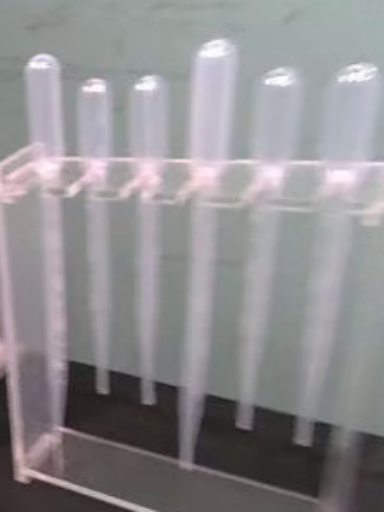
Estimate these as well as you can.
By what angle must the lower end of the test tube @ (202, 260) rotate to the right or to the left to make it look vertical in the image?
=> Turn it right by 3°.
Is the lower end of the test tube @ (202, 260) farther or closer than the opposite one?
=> Farther.
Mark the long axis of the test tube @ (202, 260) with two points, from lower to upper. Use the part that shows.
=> (189, 467) and (214, 40)
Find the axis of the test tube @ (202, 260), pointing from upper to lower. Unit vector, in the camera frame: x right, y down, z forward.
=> x=-0.02, y=0.86, z=0.51
